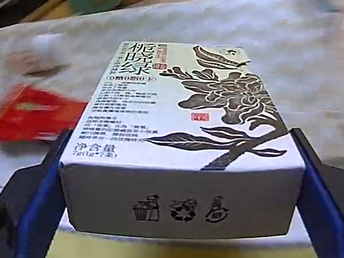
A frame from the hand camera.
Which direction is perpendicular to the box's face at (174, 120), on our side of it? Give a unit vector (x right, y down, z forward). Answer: [0.01, -0.85, -0.53]
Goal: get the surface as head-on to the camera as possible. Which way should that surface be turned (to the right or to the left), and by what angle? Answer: turn it to the left by 1°
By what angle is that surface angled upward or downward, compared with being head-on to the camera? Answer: upward by 60°
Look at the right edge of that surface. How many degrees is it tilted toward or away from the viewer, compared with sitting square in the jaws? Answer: away from the viewer by 1°
